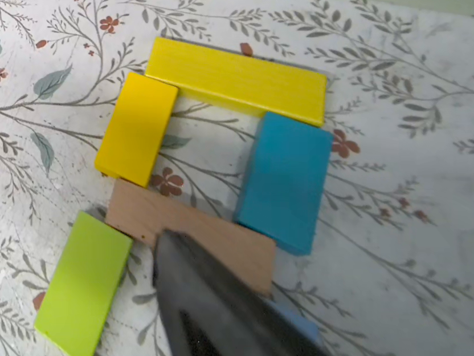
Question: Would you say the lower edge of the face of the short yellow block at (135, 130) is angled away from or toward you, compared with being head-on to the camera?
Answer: Toward me.

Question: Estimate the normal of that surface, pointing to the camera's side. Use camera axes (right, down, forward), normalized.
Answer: [0.23, -0.25, -0.94]

